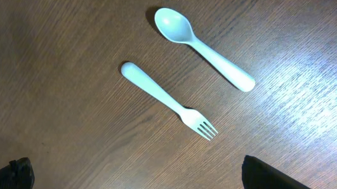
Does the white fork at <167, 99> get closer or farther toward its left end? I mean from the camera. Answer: Closer.
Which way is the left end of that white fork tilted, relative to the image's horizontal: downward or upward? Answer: Upward.
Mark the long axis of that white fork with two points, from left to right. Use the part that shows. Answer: <122, 65> and <215, 136>
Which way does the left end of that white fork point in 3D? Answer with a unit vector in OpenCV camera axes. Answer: [-0.77, -0.59, -0.23]
